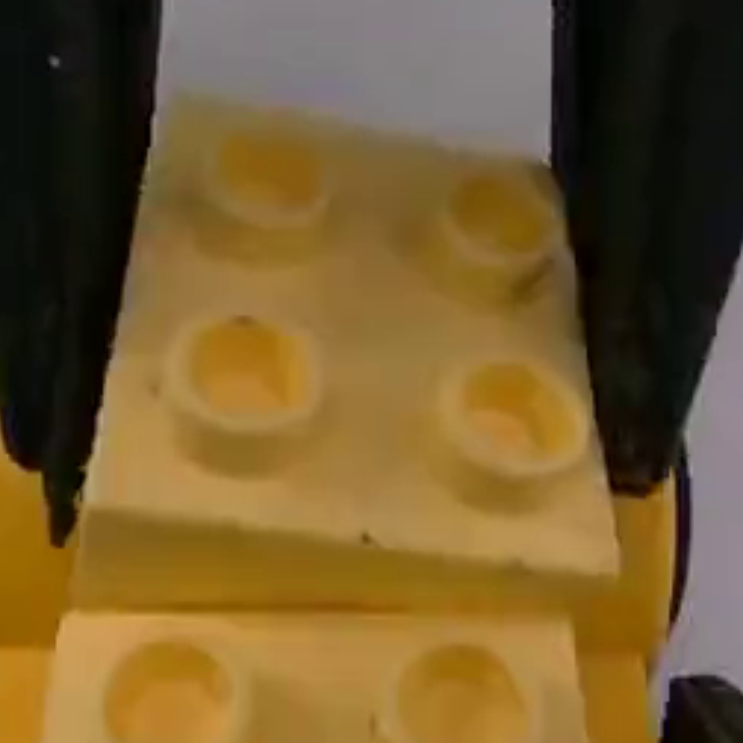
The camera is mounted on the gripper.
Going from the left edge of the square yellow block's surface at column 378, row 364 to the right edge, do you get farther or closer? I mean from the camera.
farther
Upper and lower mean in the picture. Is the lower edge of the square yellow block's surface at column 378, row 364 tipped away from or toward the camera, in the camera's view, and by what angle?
32 degrees toward
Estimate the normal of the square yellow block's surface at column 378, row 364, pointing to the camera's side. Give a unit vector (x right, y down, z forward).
[0.19, -0.51, -0.84]
